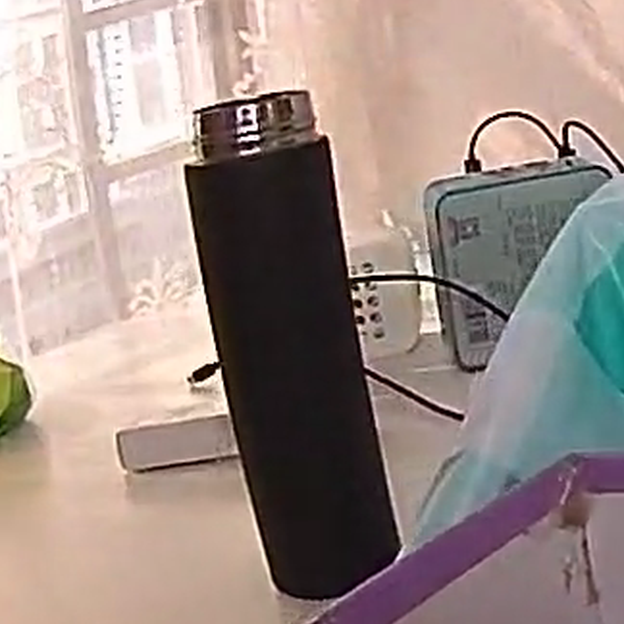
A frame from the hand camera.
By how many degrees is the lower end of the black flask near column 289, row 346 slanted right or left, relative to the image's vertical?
11° right
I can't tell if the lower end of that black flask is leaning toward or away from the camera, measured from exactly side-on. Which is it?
away from the camera
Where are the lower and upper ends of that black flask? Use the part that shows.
column 345, row 595 and column 251, row 96
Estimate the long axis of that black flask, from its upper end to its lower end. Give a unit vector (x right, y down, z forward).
x=0.18, y=0.96, z=0.22
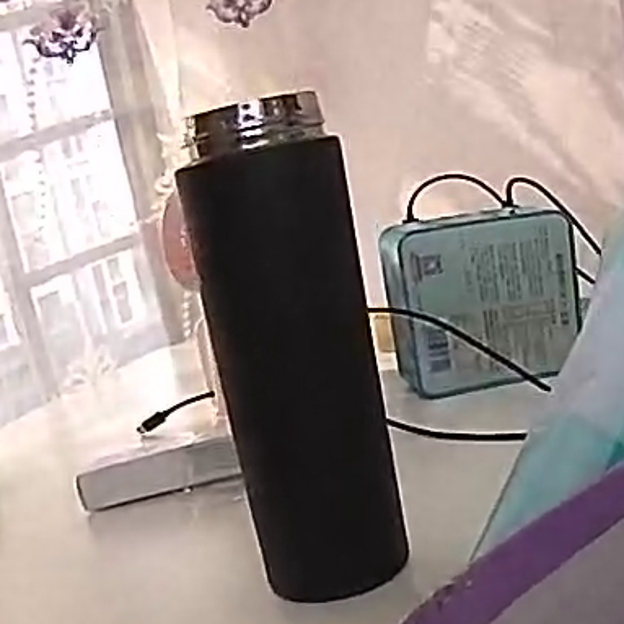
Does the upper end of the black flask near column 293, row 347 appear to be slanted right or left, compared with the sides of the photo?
left
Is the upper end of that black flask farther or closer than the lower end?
closer
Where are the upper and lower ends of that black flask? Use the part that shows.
column 245, row 101 and column 346, row 597
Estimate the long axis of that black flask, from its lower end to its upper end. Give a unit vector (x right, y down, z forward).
x=-0.20, y=-0.97, z=-0.16
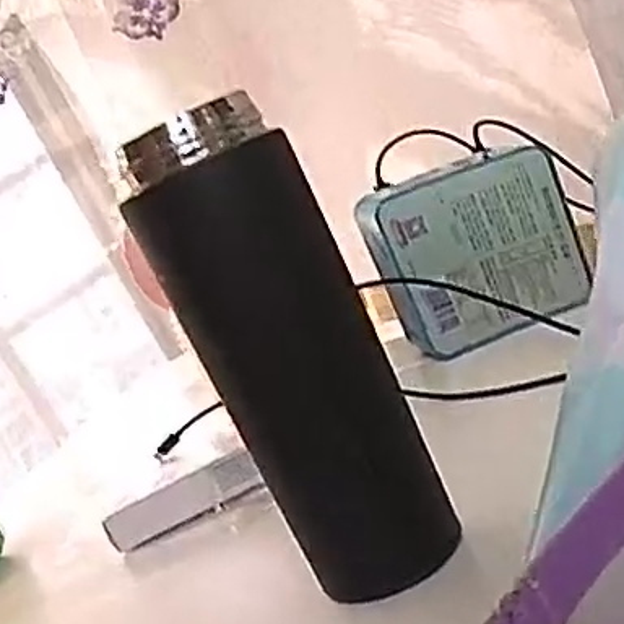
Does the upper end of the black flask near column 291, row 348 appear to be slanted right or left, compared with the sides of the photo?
left
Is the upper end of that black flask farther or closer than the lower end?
closer
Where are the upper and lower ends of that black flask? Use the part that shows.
column 176, row 116 and column 406, row 587
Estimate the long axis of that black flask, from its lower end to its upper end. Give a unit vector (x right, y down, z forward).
x=-0.41, y=-0.89, z=-0.20
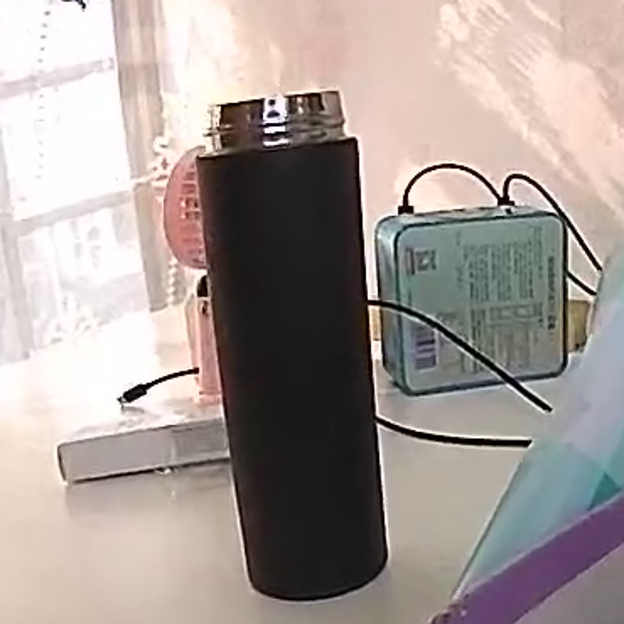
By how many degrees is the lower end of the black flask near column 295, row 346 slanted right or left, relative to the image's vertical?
5° right
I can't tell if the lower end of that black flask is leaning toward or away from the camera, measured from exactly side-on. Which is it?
away from the camera
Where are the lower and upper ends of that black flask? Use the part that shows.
column 321, row 600 and column 277, row 95
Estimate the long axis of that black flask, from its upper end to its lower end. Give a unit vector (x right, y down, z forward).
x=0.09, y=0.98, z=0.20
